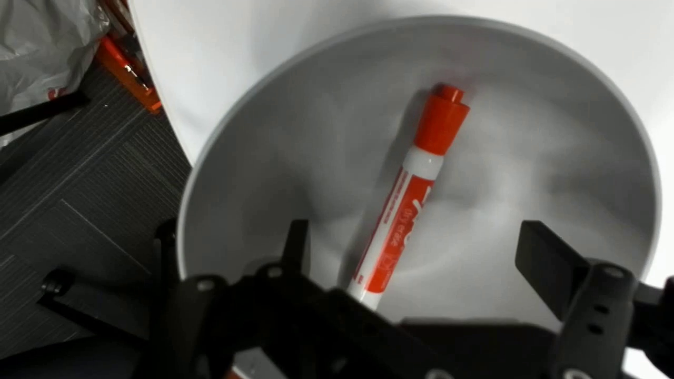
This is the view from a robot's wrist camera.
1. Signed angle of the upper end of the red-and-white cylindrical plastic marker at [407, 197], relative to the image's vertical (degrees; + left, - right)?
-25
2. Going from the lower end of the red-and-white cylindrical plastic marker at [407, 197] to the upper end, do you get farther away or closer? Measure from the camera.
closer
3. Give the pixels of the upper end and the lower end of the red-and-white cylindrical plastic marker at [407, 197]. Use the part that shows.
[458, 88] and [358, 303]
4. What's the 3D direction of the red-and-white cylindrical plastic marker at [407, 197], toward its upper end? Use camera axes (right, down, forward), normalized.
[0.34, -0.88, -0.33]
